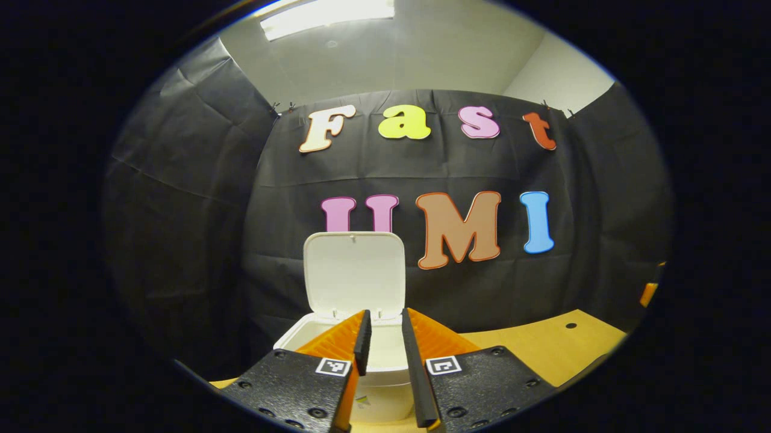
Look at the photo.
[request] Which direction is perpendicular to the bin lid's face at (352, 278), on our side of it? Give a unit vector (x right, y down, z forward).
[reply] (0.06, 0.00, -1.00)
